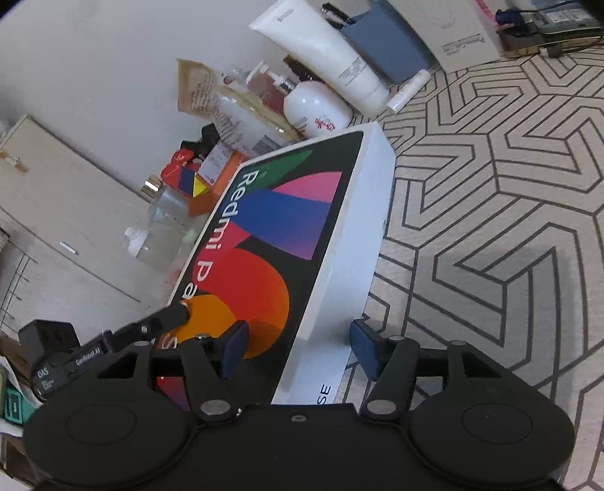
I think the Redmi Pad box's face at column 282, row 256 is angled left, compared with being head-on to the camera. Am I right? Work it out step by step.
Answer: Normal (right, down, forward): [-0.57, -0.51, -0.64]
Result: Yes.
